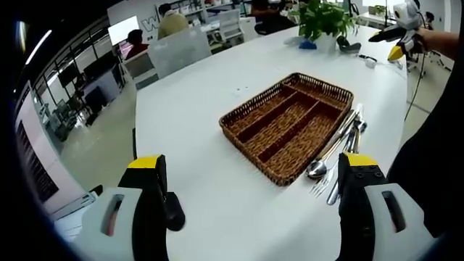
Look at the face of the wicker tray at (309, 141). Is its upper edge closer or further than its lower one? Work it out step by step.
Normal (right, down, forward): (-0.23, -0.66, -0.72)
Result: Further
